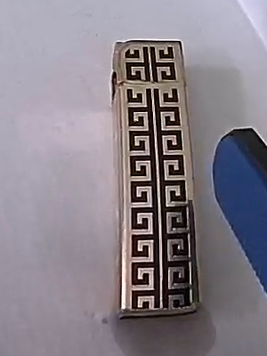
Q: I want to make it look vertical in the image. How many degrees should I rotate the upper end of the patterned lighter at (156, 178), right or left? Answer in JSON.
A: {"turn": "right", "degrees": 4}
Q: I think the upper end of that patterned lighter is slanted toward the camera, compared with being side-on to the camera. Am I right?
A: no
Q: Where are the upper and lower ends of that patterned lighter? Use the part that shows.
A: (143, 39) and (161, 316)
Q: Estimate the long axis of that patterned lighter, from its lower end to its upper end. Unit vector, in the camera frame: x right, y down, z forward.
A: (-0.06, -0.95, 0.32)
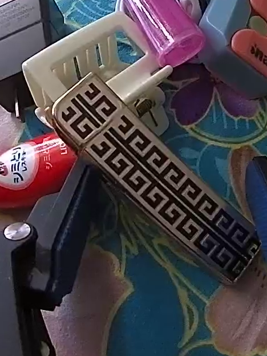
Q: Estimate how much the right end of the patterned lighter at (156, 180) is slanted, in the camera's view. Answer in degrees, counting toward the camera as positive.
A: -6
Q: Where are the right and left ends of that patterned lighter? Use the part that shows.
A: (250, 264) and (68, 90)
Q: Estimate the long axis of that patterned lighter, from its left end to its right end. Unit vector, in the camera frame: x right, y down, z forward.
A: (0.71, 0.70, 0.04)
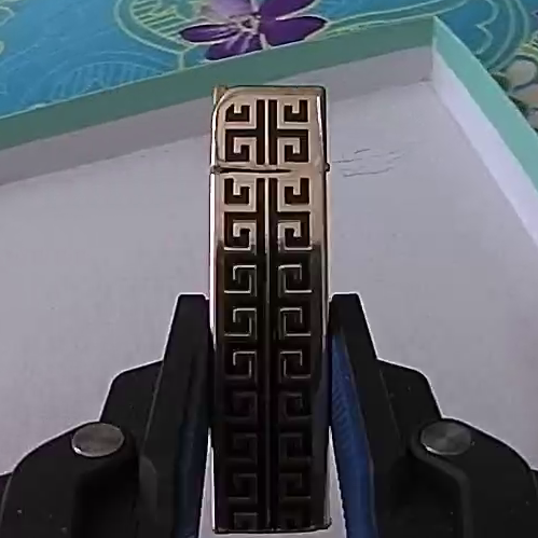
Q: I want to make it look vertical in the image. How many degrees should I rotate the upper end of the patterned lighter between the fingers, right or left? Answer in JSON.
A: {"turn": "right", "degrees": 2}
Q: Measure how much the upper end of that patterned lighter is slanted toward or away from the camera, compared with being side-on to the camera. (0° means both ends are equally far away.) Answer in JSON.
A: {"direction": "away", "degrees": 1}
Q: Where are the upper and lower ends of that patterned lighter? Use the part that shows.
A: (260, 87) and (278, 531)
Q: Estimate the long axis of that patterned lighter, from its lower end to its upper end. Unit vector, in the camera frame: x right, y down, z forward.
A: (-0.04, -1.00, 0.08)
